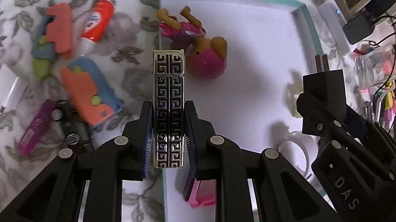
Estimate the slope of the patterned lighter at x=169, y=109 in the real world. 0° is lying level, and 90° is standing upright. 18°
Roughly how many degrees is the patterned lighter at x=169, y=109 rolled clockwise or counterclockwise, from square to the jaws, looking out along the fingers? 1° counterclockwise
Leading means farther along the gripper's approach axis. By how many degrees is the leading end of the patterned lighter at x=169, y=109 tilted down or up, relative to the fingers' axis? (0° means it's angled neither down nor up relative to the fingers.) 72° up
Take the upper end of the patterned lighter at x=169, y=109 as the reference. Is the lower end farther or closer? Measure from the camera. Farther
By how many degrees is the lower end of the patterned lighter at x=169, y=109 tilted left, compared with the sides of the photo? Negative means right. 0
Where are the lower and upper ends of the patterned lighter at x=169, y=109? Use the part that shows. x=169, y=168 and x=169, y=50
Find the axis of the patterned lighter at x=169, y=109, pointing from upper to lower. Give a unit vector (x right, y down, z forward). [-0.01, 0.97, 0.24]
